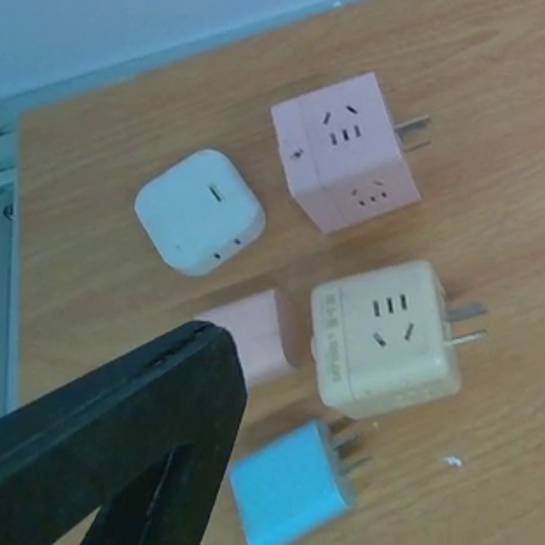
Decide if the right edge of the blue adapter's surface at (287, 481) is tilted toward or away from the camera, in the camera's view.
toward the camera
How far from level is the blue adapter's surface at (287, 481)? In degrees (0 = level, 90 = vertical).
1 deg
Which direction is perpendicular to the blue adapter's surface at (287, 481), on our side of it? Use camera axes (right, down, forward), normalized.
x=-0.38, y=-0.33, z=-0.86
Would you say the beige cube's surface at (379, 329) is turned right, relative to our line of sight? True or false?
false
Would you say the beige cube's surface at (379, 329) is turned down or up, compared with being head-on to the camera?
up
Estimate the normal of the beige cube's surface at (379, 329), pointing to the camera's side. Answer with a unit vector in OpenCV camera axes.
x=-0.36, y=-0.31, z=-0.88
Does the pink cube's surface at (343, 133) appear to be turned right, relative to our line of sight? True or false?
false
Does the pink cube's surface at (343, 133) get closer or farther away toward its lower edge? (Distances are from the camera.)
closer
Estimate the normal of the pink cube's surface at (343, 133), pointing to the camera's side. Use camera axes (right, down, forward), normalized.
x=-0.37, y=-0.31, z=-0.88
